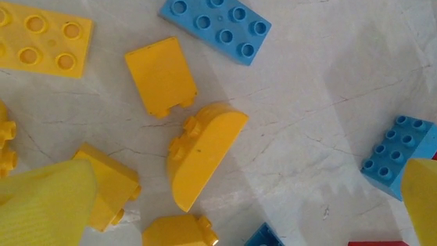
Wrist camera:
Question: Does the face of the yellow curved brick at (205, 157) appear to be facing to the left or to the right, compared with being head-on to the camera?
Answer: right

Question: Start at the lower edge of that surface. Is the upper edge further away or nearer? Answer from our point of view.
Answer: nearer

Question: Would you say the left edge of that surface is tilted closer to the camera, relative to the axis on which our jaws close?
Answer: yes

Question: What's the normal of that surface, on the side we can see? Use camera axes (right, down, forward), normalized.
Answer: [0.27, 0.23, -0.93]

